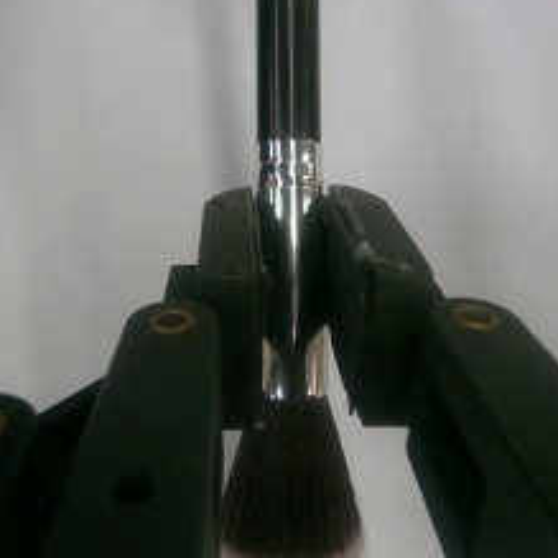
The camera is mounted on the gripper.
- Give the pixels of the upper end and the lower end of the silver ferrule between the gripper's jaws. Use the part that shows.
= (x=287, y=140) and (x=300, y=398)
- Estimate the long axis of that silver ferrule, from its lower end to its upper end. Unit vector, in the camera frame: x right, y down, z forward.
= (-0.05, -0.99, -0.10)
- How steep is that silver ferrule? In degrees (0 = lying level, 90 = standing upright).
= 18°.
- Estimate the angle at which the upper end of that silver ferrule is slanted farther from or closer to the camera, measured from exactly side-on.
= 5° closer.
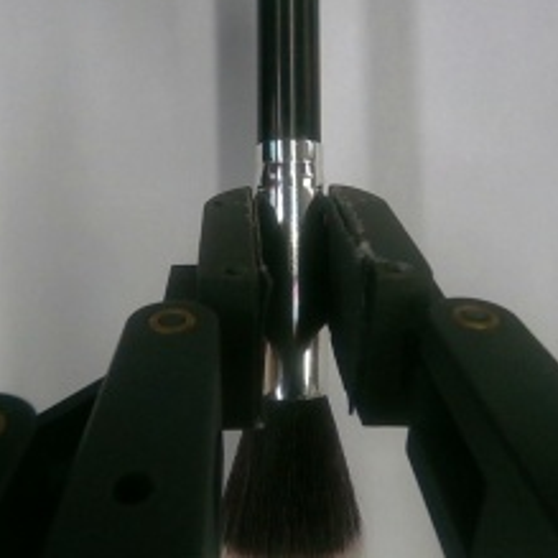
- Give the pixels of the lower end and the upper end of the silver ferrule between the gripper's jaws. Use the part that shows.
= (x=291, y=398) and (x=284, y=140)
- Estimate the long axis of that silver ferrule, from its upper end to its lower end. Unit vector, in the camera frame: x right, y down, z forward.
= (0.03, 1.00, 0.00)
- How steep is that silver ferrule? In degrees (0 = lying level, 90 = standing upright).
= 2°.
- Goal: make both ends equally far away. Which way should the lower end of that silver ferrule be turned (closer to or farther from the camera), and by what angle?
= Turn it 1° farther from the camera.
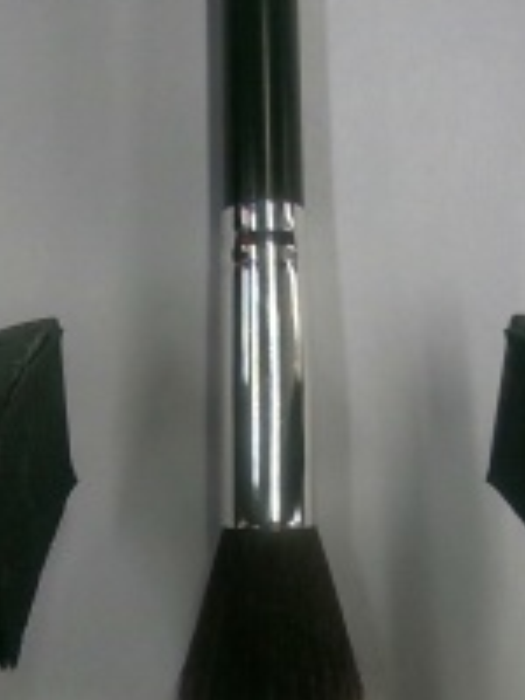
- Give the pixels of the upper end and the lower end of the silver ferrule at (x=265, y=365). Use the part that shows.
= (x=264, y=201) and (x=265, y=527)
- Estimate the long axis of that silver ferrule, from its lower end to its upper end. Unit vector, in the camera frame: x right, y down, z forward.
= (0.00, -0.98, 0.21)
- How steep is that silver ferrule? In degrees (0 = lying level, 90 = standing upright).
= 5°.
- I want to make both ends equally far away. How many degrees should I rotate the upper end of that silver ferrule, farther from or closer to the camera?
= Turn it 11° closer to the camera.
